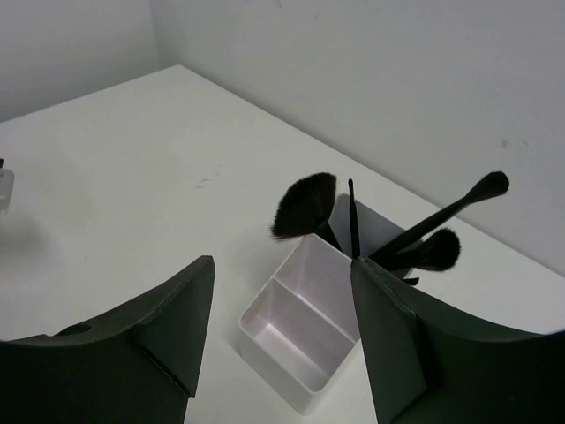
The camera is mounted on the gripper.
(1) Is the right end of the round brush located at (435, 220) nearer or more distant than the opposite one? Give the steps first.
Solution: Ends: right (506, 176); left (371, 260)
Axis, left to right (right, down, forward): [0.63, -0.55, -0.55]
Result: nearer
